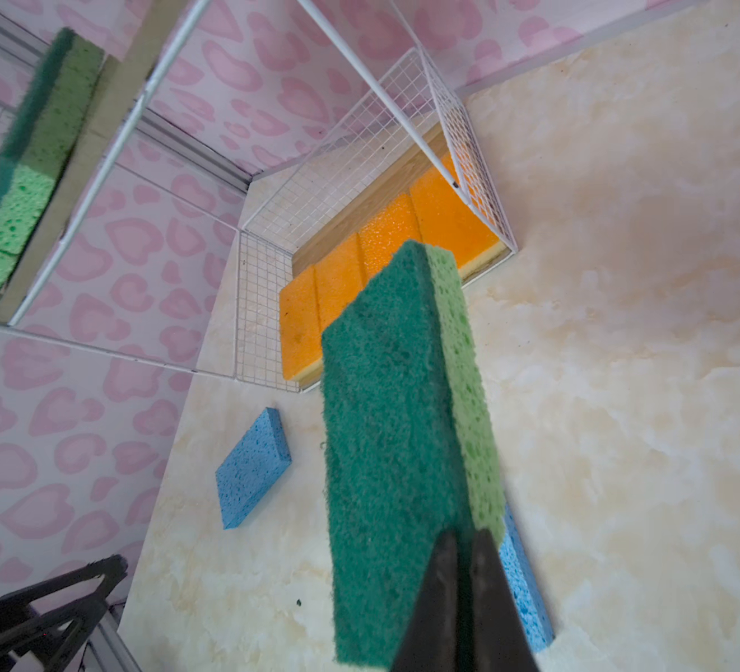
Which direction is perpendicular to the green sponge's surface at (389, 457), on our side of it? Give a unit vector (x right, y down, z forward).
[-0.84, -0.19, -0.51]

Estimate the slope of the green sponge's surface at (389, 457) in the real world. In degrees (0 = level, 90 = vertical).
11°.

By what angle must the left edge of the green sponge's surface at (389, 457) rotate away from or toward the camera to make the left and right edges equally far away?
Turn it toward the camera by 54°.

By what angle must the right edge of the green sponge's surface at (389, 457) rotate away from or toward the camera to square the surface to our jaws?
Turn it away from the camera by 44°.

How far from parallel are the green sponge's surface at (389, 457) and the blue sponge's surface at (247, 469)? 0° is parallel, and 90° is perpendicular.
12°.

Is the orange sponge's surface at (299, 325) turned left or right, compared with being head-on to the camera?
Left.

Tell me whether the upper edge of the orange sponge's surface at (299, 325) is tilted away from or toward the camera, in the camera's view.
Away from the camera.

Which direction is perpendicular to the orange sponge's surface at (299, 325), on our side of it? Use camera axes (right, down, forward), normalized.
[-0.71, -0.24, -0.66]

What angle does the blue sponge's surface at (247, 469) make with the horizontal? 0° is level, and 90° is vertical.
1°.

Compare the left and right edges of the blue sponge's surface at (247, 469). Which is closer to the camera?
The right edge.

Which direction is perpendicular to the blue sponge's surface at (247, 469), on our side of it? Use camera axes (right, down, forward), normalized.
[-0.71, -0.26, -0.65]

